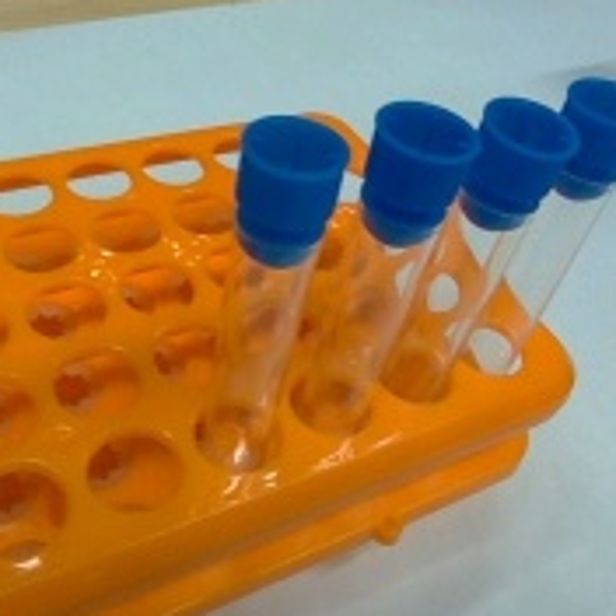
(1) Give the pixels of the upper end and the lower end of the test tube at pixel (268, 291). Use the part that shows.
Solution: (305, 118) and (230, 469)
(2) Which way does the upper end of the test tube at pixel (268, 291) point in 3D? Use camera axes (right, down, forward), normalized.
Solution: (0.17, -0.60, -0.78)
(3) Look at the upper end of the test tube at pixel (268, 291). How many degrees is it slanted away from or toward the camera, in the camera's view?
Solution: toward by 54 degrees
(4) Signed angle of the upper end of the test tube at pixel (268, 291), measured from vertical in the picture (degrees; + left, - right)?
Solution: -12
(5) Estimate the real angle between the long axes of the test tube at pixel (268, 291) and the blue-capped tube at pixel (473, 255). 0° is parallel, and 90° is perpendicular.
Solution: 2 degrees
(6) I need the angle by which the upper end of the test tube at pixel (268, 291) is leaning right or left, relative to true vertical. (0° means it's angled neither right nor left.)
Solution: 0 degrees
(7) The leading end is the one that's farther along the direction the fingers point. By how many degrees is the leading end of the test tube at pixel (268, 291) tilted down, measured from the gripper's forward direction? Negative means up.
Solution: 61
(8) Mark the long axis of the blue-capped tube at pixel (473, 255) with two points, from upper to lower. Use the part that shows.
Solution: (543, 105) and (405, 399)
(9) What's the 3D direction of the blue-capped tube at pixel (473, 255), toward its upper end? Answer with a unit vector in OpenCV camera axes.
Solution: (0.17, -0.63, -0.75)
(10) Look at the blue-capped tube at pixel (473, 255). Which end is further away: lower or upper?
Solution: lower
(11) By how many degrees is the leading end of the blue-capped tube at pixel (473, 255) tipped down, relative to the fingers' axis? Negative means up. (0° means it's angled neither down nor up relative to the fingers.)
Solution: 63
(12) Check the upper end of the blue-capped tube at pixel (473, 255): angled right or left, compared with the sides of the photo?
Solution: right
